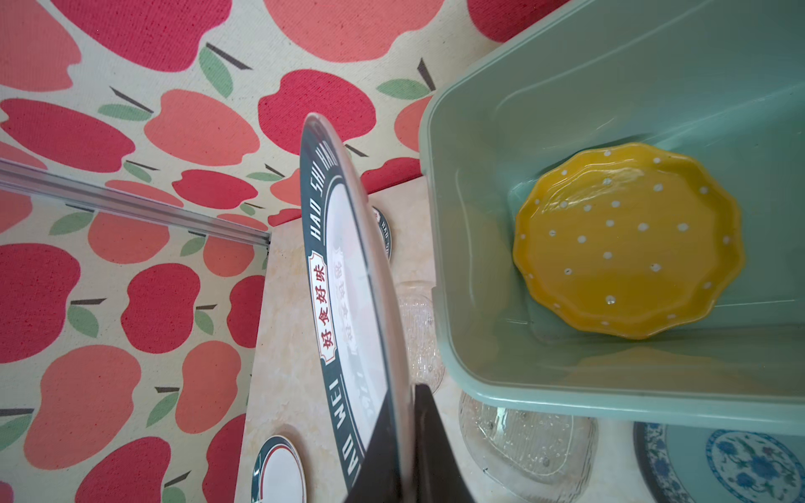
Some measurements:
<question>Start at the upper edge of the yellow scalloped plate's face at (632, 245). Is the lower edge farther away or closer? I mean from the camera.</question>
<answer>Closer</answer>
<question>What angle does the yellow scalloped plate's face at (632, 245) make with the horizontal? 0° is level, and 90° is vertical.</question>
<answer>5°</answer>
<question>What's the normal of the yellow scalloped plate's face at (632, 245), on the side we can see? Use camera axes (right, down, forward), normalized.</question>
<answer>x=-0.57, y=-0.20, z=-0.79</answer>
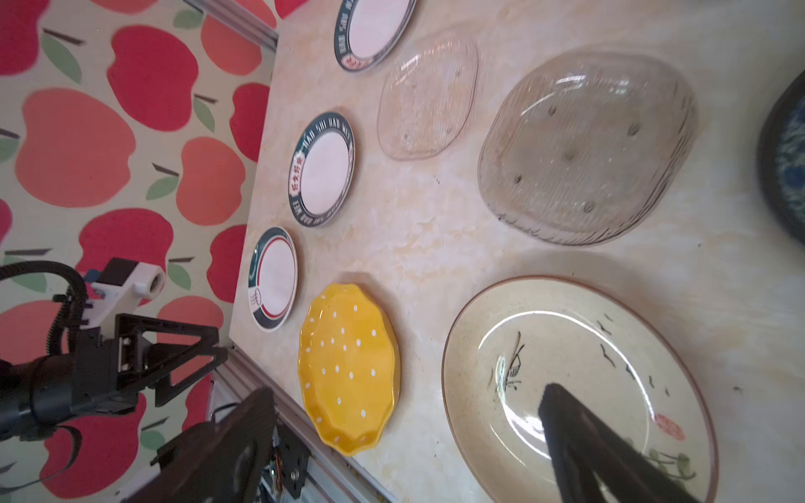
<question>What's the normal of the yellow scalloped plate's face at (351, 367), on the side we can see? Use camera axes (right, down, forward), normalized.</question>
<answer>x=-0.63, y=-0.09, z=-0.77</answer>
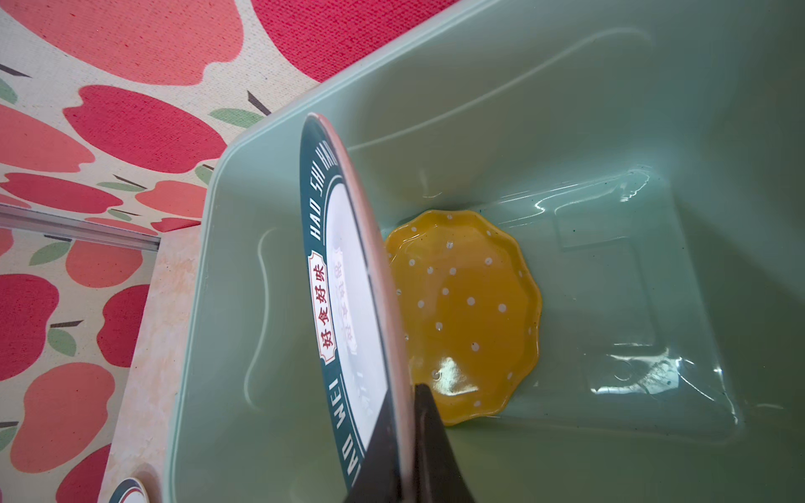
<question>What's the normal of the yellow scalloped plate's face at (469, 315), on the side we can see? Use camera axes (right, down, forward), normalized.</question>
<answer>x=-0.47, y=-0.20, z=-0.86</answer>
